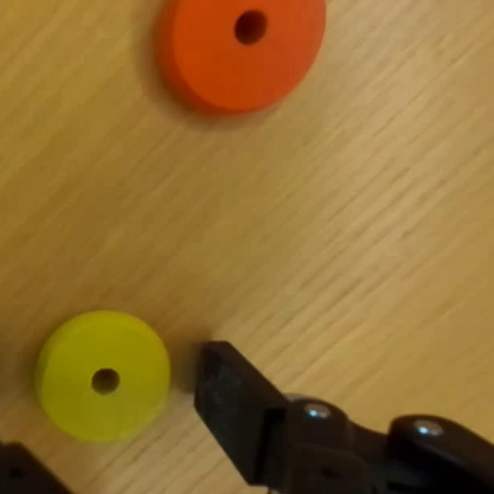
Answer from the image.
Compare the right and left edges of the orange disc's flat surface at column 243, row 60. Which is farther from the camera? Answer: right
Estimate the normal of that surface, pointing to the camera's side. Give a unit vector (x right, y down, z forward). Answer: [0.42, 0.23, -0.88]
